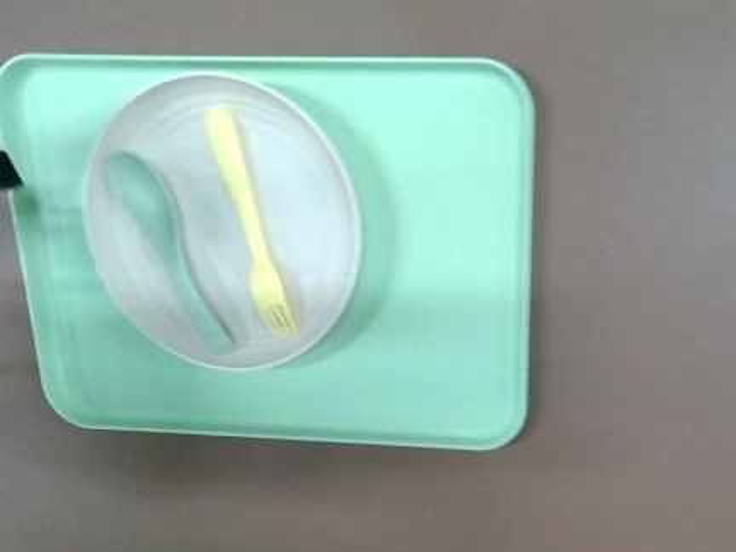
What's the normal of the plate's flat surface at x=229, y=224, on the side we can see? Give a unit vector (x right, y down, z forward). (-0.31, 0.06, -0.95)
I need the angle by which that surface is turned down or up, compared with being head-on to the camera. 0 degrees
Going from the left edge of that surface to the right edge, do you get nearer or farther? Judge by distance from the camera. nearer
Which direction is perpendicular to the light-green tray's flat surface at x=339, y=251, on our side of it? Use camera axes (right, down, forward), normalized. (-0.34, 0.06, -0.94)
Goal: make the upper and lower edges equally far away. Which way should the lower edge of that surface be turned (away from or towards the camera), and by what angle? turn it 2 degrees towards the camera
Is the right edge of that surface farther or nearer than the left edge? nearer
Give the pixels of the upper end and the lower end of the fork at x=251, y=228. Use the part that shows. x=216, y=106 and x=283, y=337
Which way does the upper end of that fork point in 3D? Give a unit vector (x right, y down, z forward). (-0.23, -0.97, 0.04)
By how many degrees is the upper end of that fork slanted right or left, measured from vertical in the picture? 16 degrees left
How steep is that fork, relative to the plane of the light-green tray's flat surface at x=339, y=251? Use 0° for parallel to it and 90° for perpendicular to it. 1 degree
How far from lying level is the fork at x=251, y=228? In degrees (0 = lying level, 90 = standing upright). 1 degree
